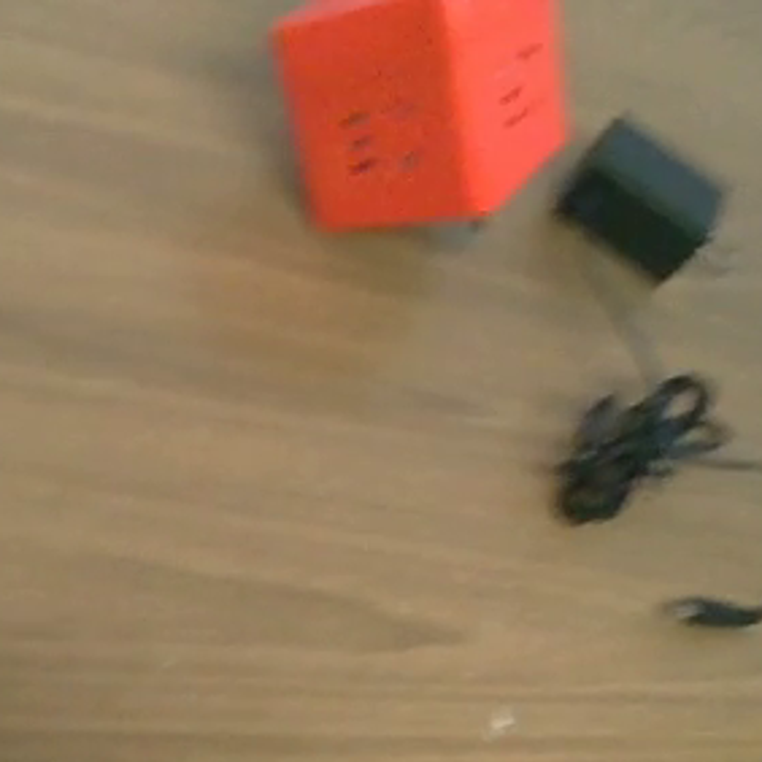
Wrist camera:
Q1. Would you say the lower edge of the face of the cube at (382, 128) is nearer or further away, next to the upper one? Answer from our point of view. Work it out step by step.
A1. Normal (right, down, forward): [-0.48, 0.45, -0.76]
Result: Further away

